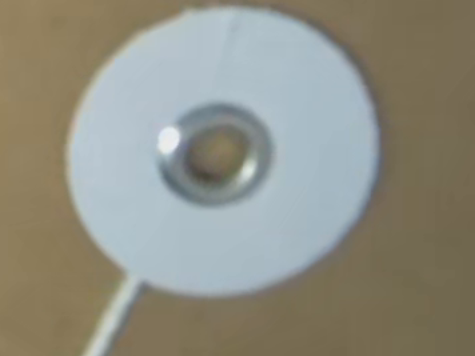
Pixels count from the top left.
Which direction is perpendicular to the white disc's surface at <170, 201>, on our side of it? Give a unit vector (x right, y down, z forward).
(0.28, 0.39, -0.88)
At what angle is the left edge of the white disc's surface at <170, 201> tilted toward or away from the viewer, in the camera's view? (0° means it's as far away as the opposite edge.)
15° toward
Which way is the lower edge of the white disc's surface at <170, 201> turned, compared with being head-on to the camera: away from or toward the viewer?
away
